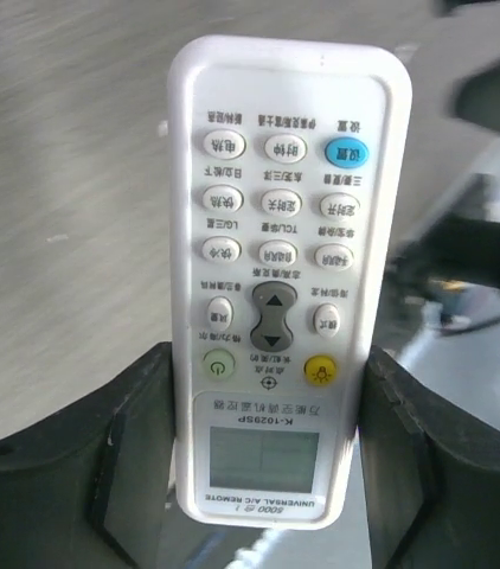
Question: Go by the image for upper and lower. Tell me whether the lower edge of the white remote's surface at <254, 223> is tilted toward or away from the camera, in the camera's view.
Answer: Away from the camera

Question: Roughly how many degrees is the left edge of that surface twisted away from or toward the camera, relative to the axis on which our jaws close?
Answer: 0°

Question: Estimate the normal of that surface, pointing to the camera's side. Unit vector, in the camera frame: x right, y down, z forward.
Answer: x=-0.04, y=0.39, z=-0.92

